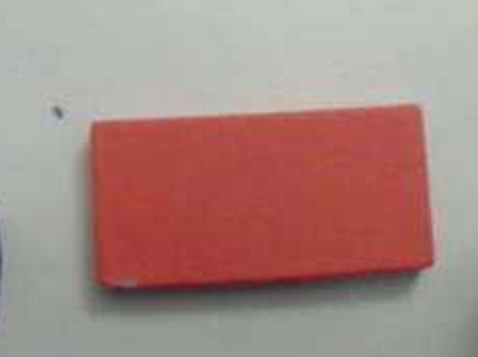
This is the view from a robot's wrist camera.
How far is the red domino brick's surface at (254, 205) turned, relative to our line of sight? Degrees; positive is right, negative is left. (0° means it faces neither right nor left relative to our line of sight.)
1
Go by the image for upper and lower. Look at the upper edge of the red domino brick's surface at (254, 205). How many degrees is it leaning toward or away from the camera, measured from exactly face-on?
3 degrees away from the camera
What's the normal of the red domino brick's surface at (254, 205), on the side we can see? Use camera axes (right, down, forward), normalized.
[0.01, -0.08, -1.00]
